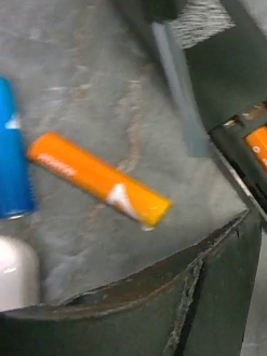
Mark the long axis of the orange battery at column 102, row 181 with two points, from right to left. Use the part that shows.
column 163, row 216 and column 34, row 142

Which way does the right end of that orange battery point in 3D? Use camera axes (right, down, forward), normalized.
(0.82, 0.54, -0.19)

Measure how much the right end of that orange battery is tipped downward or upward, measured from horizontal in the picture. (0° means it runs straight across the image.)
30 degrees down.

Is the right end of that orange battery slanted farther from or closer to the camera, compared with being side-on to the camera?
Closer.

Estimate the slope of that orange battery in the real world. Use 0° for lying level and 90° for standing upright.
1 degree.

